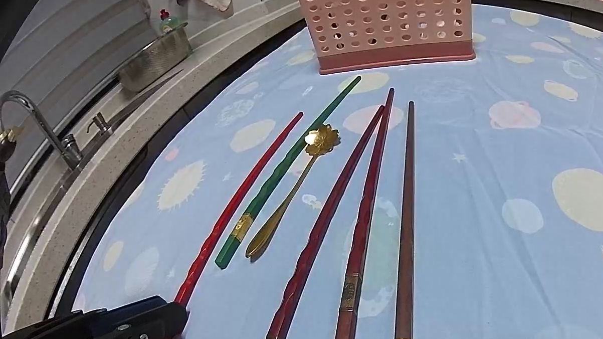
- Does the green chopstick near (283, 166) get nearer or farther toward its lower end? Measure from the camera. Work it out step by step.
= Ends: lower (218, 267); upper (360, 76)
Axis, upper to lower (right, down, forward): [-0.44, 0.65, -0.62]
Result: Nearer.
